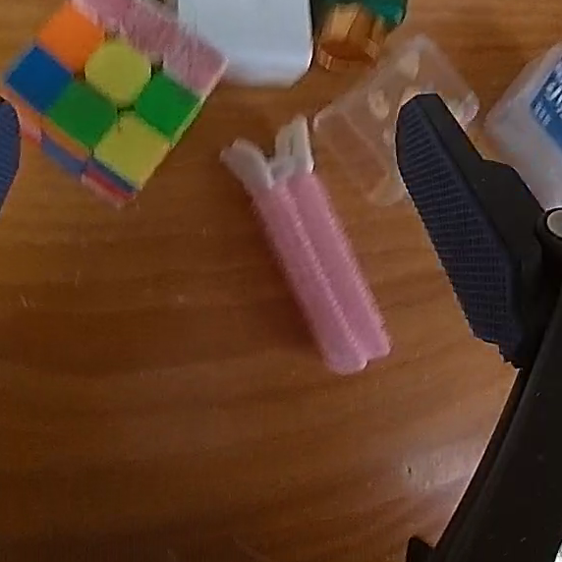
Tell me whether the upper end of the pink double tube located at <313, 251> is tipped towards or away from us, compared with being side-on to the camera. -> towards
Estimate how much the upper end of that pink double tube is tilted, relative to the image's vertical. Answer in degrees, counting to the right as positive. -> -22
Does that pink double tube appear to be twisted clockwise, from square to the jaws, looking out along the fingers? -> no
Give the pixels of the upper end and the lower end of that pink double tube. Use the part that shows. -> <263, 129> and <363, 370>
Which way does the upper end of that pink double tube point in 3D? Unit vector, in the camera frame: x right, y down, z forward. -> (-0.37, -0.92, -0.16)
